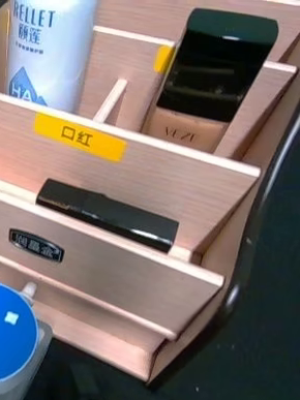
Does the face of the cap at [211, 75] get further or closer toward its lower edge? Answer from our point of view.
further
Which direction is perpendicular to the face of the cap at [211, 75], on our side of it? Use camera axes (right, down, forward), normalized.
x=-0.14, y=0.64, z=-0.76
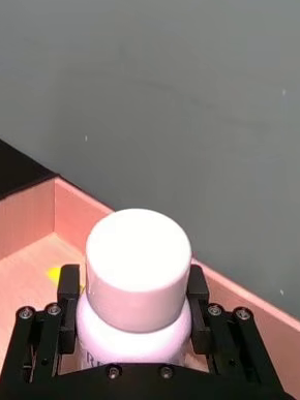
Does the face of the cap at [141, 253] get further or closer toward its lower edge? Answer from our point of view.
closer
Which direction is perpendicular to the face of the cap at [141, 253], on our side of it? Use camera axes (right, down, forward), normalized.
x=0.03, y=-0.78, z=-0.63
